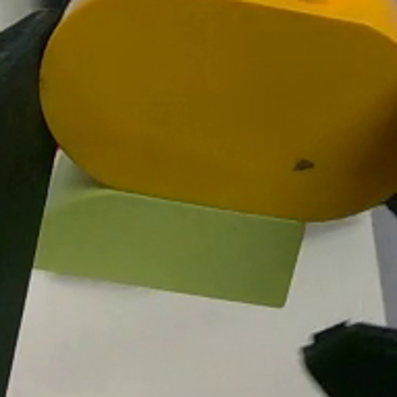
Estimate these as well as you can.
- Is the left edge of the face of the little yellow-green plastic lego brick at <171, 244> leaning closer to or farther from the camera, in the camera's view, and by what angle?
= 8 deg farther
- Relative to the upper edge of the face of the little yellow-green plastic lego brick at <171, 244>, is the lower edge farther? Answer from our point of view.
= Yes
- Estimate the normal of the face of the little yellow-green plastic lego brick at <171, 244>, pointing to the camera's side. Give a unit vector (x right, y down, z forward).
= x=-0.07, y=0.65, z=-0.76
